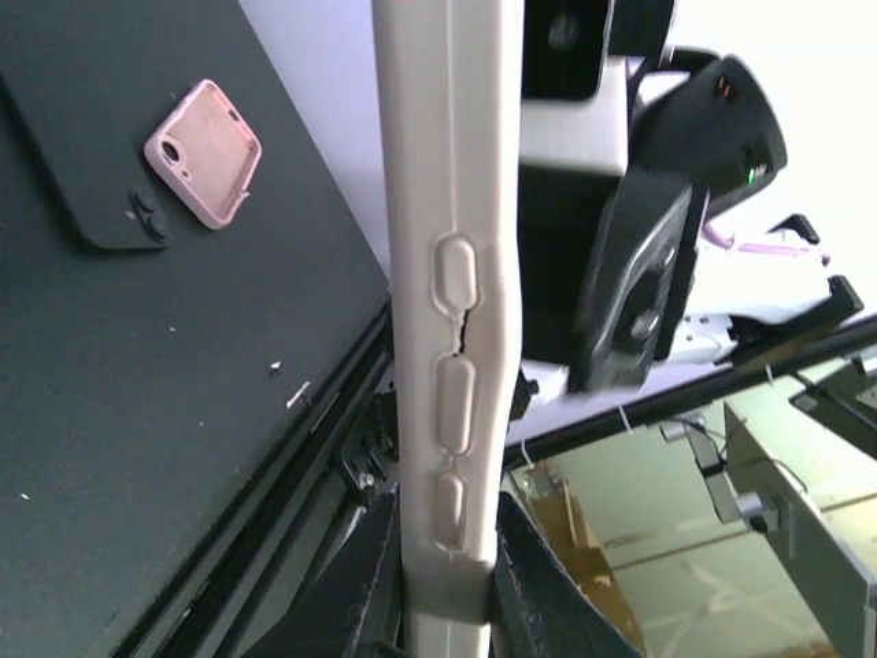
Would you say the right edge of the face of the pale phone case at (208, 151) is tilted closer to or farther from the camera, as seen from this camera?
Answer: farther
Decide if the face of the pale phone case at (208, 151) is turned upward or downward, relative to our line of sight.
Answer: up
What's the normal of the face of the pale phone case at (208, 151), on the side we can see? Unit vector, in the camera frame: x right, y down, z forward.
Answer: [0.88, -0.37, -0.29]
